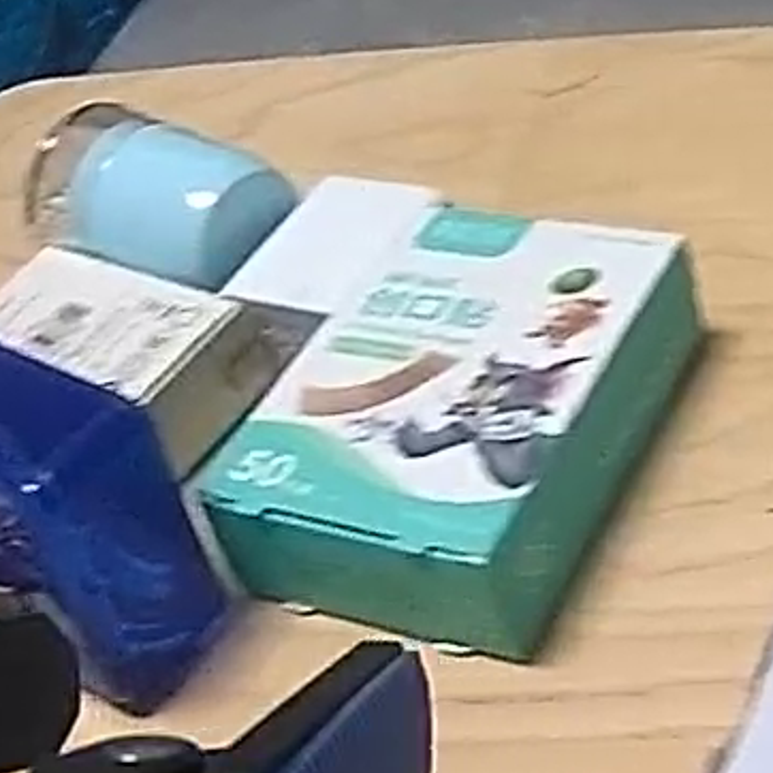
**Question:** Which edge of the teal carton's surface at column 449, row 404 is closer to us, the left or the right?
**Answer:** the right edge

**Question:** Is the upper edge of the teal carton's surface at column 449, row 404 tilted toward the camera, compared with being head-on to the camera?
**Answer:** no

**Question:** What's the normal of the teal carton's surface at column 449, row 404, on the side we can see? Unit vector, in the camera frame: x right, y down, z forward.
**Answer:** x=-0.27, y=-0.74, z=-0.62

